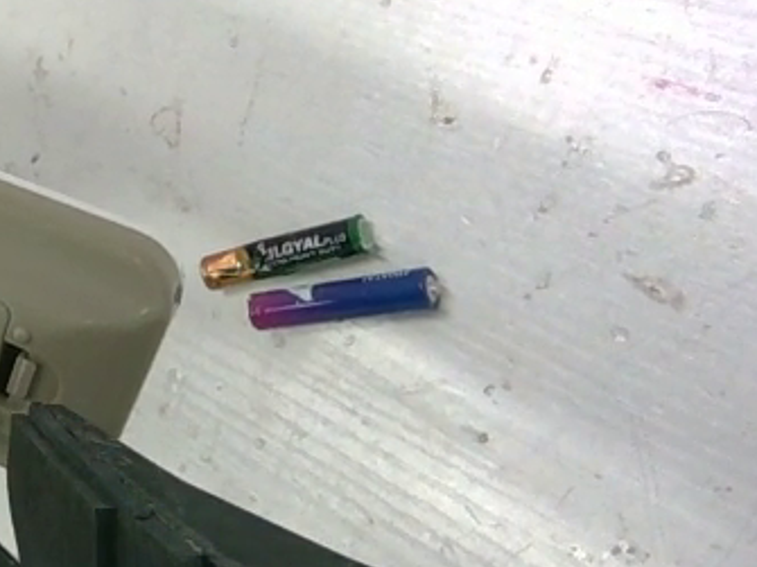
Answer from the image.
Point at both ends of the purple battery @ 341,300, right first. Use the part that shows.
441,286 and 249,313

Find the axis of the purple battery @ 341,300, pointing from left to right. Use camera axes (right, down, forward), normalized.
x=0.93, y=-0.16, z=-0.33

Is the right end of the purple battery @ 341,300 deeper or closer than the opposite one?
closer

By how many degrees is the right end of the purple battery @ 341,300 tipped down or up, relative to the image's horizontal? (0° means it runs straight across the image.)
8 deg up

